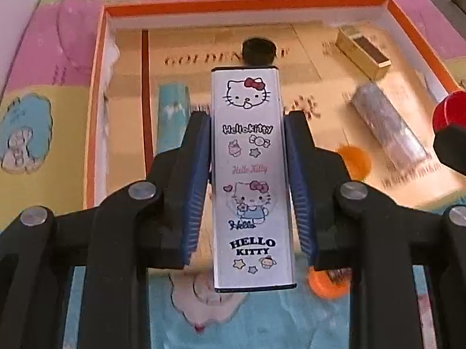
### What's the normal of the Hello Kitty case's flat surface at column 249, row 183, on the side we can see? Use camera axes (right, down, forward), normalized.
(-0.01, -0.16, -0.99)

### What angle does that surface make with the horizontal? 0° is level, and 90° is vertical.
18°

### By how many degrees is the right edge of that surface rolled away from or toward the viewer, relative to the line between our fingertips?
1° away from the viewer

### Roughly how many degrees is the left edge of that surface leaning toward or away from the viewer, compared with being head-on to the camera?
2° toward the viewer

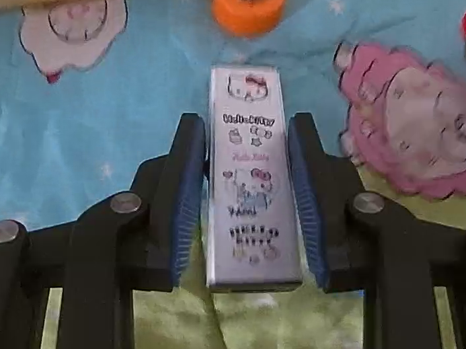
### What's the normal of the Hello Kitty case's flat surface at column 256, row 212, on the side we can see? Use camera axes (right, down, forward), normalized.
(0.02, -0.30, -0.95)

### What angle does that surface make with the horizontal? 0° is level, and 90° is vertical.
4°

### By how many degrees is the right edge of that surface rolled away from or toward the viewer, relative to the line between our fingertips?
2° away from the viewer

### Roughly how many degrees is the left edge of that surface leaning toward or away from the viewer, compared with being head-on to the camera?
4° toward the viewer

